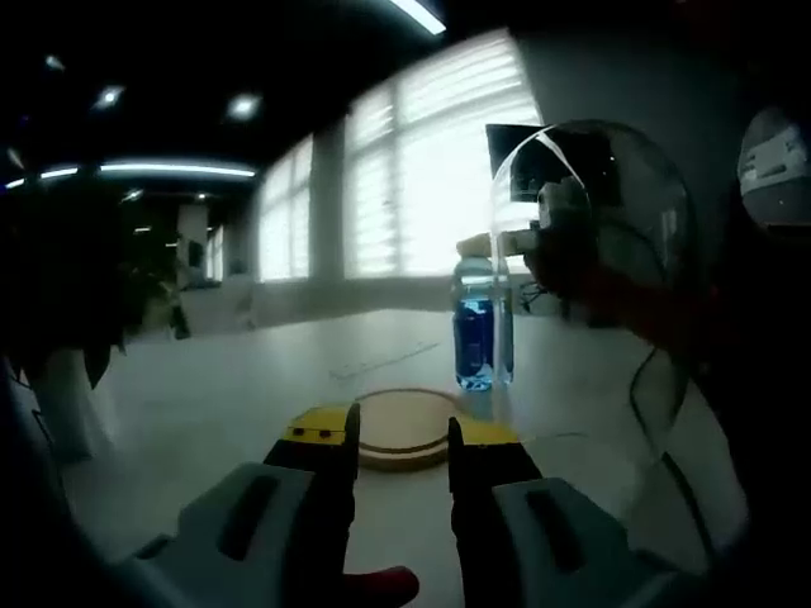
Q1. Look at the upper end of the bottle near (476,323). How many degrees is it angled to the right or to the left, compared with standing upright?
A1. 1 deg right.

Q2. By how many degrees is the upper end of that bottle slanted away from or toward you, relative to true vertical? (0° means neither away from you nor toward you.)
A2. 5 deg toward.

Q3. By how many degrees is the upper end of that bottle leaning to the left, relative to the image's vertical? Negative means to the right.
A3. -1

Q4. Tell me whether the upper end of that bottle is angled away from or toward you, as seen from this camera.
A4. Toward.

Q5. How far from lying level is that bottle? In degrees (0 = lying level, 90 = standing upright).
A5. 85 deg.

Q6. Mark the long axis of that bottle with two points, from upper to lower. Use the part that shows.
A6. (476,256) and (473,390)

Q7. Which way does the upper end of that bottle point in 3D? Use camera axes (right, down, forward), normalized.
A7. x=-0.04, y=-0.98, z=-0.19

